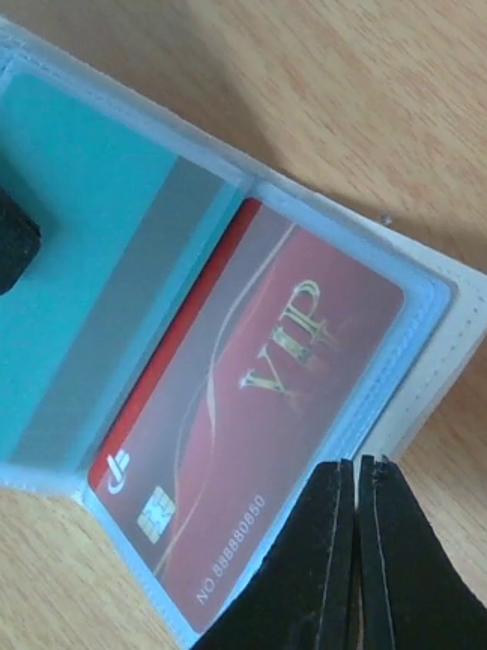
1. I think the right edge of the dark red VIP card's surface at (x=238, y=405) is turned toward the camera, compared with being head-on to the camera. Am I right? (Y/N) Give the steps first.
Normal (right, down, forward): x=-0.63, y=-0.18, z=-0.75
Result: Y
